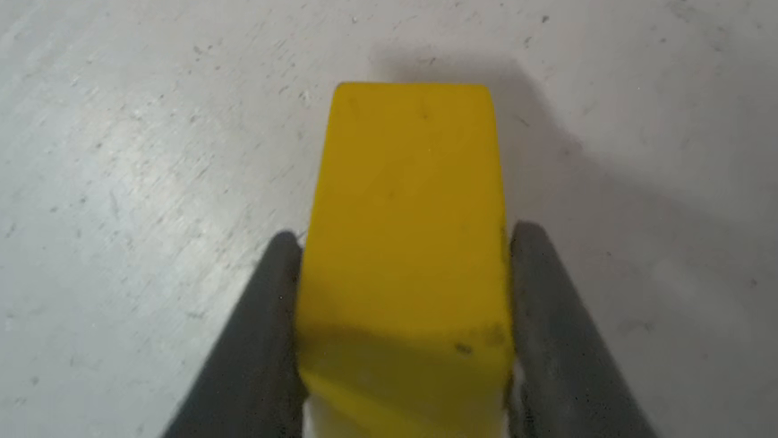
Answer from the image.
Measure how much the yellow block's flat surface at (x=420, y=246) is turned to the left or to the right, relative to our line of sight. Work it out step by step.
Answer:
Normal (right, down, forward): [-0.05, -0.44, -0.90]
Result: left by 1 deg
